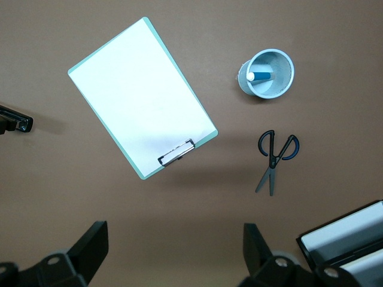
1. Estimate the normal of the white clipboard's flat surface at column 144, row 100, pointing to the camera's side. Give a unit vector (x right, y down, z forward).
(-0.02, 0.18, -0.98)
